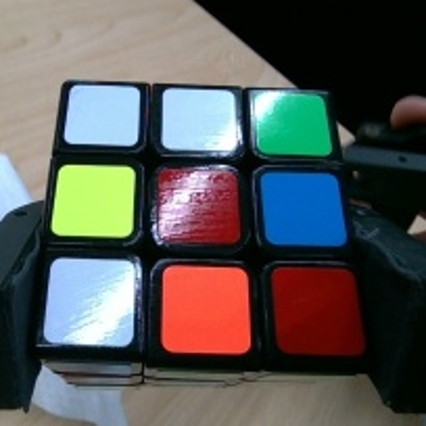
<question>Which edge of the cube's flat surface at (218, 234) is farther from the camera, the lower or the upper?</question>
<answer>the upper edge</answer>
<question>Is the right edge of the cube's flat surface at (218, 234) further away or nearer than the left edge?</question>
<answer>further away</answer>
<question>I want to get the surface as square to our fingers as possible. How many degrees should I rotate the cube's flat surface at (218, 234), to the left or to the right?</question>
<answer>turn it to the right by 1°</answer>
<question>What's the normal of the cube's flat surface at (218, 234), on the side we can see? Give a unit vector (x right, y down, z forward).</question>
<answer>x=0.12, y=-0.41, z=-0.90</answer>
